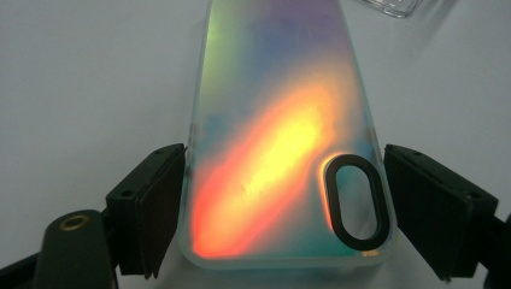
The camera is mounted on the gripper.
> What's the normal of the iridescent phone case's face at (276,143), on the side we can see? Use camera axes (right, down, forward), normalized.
(-0.02, -0.49, -0.87)
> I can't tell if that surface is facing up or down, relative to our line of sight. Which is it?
up
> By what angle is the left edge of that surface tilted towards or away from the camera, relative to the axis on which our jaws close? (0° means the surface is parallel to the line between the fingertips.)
away by 1 degree
